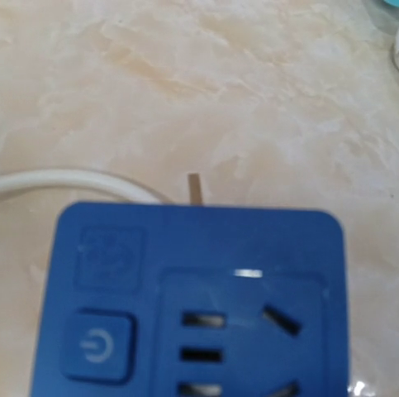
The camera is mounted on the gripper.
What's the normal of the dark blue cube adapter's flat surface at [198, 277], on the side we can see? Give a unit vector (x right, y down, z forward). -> [-0.04, -0.38, -0.92]
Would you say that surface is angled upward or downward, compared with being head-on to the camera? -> up
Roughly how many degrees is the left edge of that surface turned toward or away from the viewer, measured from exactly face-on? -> away by 2 deg
